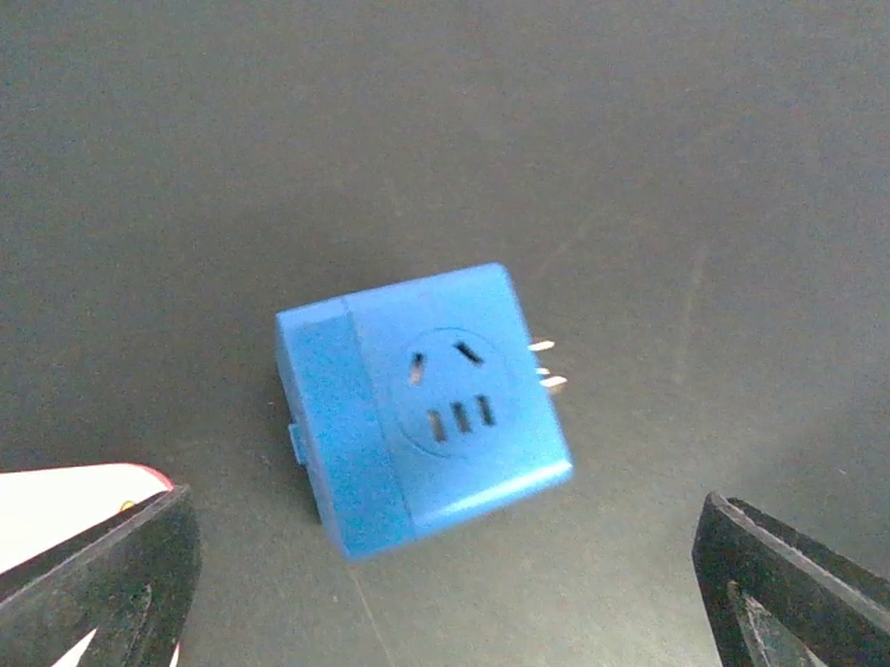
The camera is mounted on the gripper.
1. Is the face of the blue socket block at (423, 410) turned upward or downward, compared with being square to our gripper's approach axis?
Up.
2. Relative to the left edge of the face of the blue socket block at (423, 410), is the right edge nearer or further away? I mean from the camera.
Further away.
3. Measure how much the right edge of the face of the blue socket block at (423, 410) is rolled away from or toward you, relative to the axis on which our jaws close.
17° away.
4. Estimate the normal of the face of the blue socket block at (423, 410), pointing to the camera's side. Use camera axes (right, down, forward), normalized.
(0.29, -0.22, -0.93)
